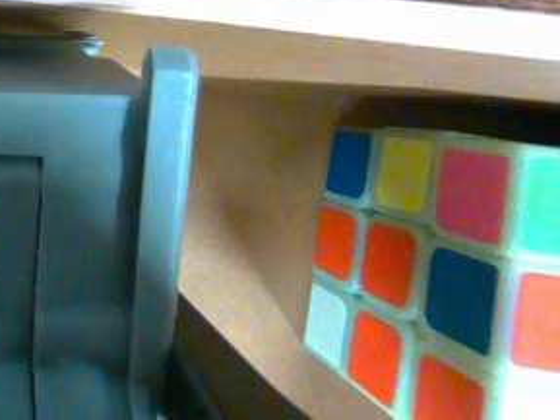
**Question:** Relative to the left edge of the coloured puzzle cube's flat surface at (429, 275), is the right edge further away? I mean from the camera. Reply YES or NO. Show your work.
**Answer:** Normal (right, down, forward): [-0.90, -0.11, -0.43]
Result: NO

